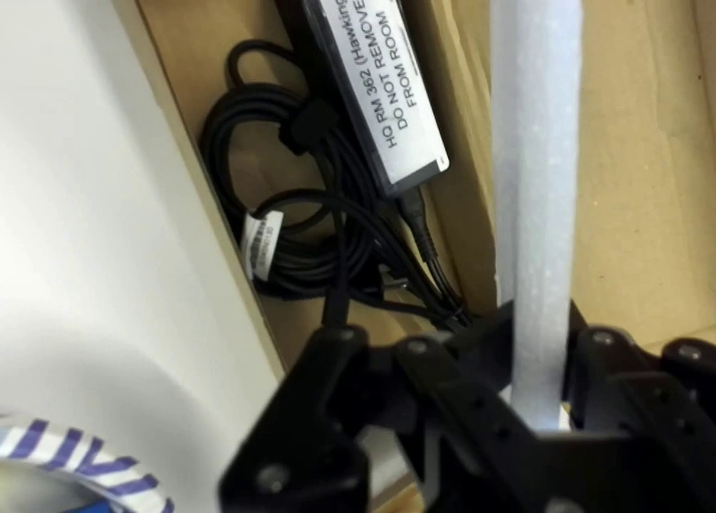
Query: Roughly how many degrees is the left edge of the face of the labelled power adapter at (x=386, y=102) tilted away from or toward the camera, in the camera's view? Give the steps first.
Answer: Normal (right, down, forward): [0.06, 0.25, -0.97]
Result: toward the camera by 6 degrees
